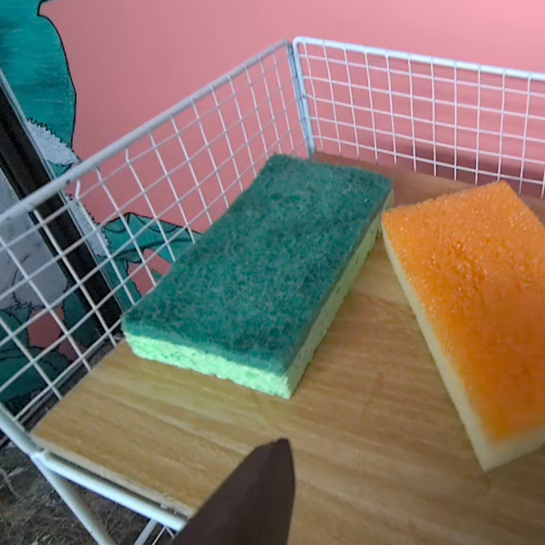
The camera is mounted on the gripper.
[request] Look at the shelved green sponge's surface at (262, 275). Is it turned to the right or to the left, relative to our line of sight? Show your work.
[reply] Normal (right, down, forward): [-0.21, -0.71, -0.68]
Result: to the left
